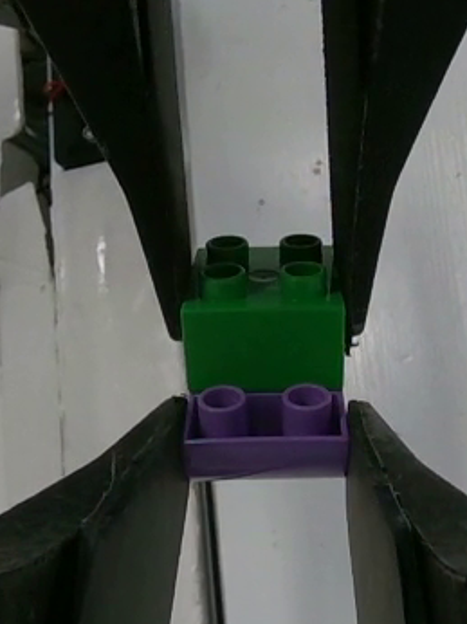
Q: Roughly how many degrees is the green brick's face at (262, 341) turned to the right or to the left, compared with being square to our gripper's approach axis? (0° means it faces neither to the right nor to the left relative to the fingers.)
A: 1 degree left
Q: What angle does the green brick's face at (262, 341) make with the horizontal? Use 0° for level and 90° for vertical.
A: 39 degrees
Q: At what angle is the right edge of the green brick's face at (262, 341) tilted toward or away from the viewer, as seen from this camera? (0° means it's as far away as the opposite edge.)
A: 4 degrees toward
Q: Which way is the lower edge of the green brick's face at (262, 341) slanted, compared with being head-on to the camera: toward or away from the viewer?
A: away
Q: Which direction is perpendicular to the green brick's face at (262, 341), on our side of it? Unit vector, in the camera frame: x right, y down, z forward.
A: x=-0.10, y=0.41, z=-0.91
